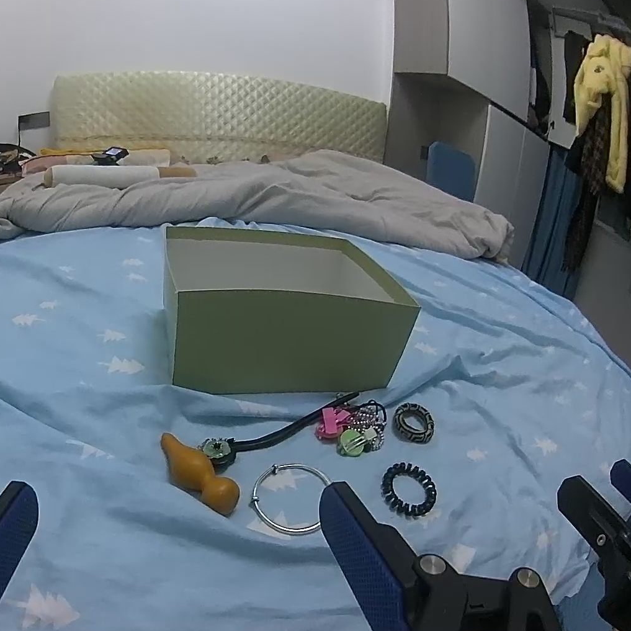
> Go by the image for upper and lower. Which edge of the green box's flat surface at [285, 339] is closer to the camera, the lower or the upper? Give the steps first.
Normal (right, down, forward): (0.37, 0.46, -0.81)
Result: Upper
